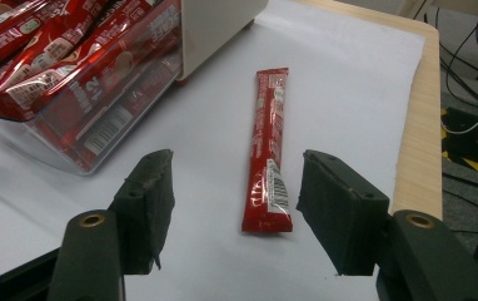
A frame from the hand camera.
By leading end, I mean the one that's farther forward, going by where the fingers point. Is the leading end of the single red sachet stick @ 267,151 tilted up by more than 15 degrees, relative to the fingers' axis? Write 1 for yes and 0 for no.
1
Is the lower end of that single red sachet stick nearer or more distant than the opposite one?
Nearer.
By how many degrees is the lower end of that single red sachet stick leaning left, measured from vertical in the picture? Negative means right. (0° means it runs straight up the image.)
2
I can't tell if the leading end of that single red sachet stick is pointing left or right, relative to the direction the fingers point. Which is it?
Right.
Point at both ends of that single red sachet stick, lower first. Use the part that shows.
264,233 and 269,68
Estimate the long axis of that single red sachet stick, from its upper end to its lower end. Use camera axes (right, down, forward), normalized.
(-0.09, 0.76, -0.64)
